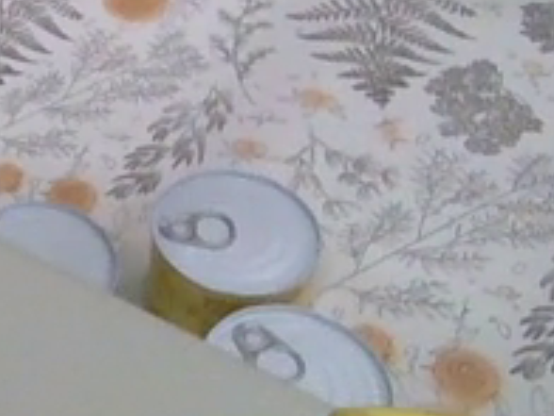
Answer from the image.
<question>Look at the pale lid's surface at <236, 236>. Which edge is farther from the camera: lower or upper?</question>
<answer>Upper.</answer>
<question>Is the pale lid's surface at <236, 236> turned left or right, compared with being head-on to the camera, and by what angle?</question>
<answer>Right by 9 degrees.</answer>
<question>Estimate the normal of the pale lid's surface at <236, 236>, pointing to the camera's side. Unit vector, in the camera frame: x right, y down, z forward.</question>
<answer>[0.14, -0.65, -0.74]</answer>
